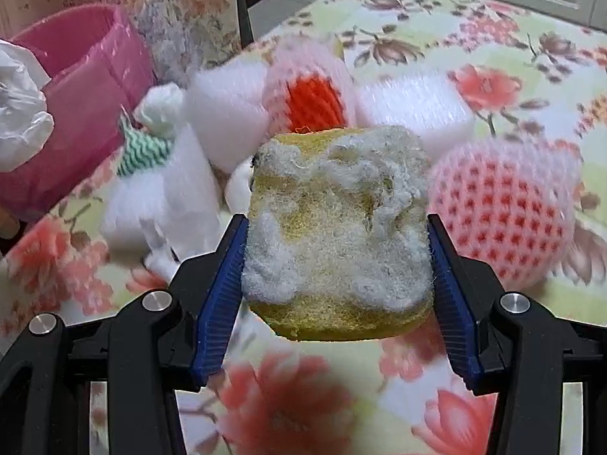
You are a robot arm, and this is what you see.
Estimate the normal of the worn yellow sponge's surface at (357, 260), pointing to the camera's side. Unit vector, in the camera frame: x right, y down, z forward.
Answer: x=-0.26, y=-0.28, z=-0.92
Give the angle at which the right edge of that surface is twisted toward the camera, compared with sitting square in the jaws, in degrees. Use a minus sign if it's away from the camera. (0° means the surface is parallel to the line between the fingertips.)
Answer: 11
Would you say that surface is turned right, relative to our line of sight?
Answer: no
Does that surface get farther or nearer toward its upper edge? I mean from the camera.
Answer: farther
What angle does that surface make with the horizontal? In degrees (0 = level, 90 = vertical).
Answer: 17 degrees
